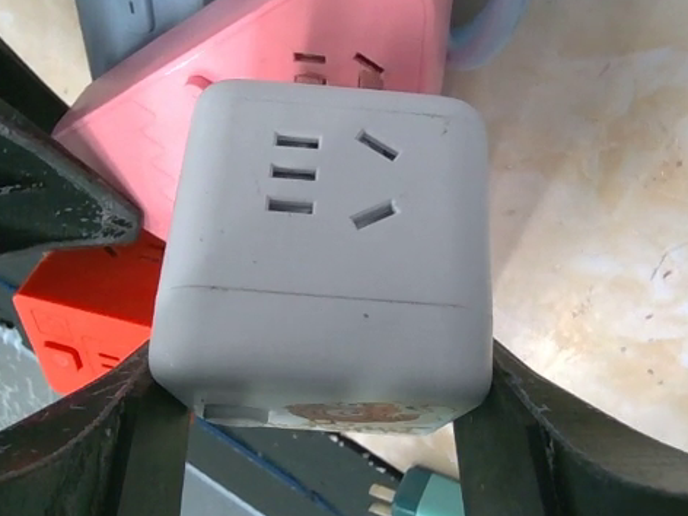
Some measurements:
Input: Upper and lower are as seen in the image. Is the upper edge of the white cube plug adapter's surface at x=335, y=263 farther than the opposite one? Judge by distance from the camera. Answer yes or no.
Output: yes
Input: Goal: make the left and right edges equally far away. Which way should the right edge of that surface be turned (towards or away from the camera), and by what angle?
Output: turn it 2 degrees towards the camera
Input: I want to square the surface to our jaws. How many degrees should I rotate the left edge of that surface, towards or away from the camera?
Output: turn it 2 degrees away from the camera
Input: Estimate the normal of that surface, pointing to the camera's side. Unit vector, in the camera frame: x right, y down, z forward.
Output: [0.05, -0.30, -0.95]
